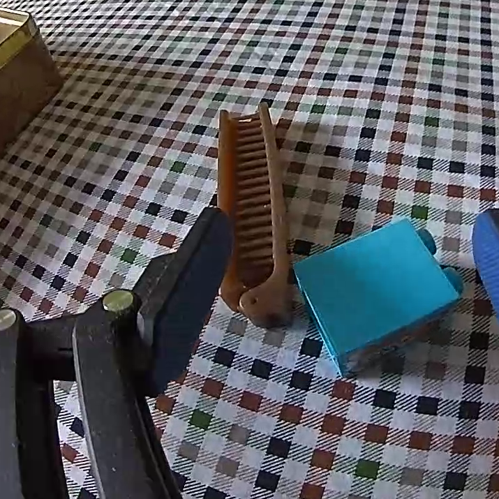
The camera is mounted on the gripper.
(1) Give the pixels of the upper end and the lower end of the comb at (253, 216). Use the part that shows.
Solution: (246, 104) and (265, 327)
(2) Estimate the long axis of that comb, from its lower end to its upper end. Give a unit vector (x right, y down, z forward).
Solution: (-0.06, -0.86, 0.50)
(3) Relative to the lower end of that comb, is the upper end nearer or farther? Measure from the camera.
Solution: farther
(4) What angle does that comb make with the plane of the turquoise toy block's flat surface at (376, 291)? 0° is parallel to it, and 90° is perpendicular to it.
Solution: 0°
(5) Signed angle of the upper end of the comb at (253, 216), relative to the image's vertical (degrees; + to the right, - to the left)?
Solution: -5
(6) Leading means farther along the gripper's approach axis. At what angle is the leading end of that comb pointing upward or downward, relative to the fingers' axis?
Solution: upward by 27°
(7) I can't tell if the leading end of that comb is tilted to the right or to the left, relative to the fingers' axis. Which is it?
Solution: to the left
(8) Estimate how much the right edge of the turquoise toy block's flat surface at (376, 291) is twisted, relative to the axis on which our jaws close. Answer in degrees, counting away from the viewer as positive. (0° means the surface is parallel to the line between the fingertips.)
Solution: -3
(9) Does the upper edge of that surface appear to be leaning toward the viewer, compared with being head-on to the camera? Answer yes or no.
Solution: no
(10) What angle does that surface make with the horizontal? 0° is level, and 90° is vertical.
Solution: 1°
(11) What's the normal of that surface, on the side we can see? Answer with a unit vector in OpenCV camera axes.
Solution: (-0.23, -0.48, -0.85)
